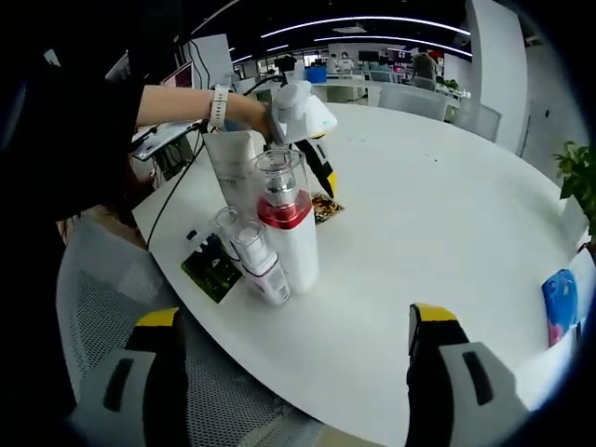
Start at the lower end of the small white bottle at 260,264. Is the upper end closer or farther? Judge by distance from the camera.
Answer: Closer.
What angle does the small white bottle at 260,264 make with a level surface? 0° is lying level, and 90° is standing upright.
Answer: 82 degrees.
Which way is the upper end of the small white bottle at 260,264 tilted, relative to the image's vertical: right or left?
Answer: Left.
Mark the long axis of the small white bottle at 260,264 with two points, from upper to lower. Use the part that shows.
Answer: 241,224 and 281,304
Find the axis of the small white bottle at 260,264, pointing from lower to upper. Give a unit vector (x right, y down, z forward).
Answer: (-0.19, -0.78, -0.60)
